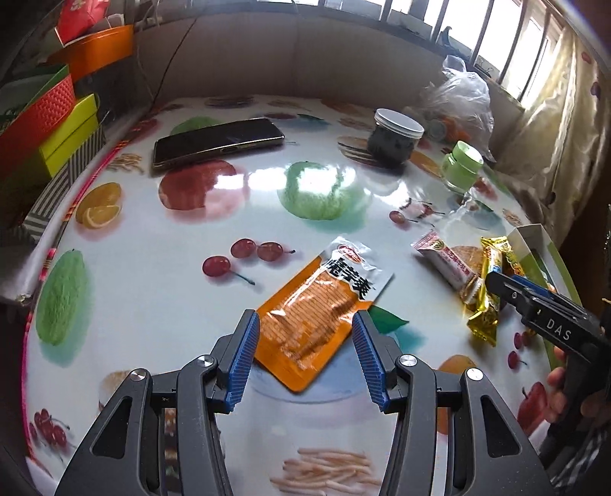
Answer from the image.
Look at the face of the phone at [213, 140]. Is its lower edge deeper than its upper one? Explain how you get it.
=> Normal (right, down, forward): (0.16, -0.57, -0.81)
Result: nope
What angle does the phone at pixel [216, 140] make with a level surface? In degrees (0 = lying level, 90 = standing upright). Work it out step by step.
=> Ends: right [283, 129]; left [150, 159]
Axis, left to right (right, down, forward): (0.88, -0.30, 0.38)
Up: (0.15, -0.59, -0.79)
Result: 1°
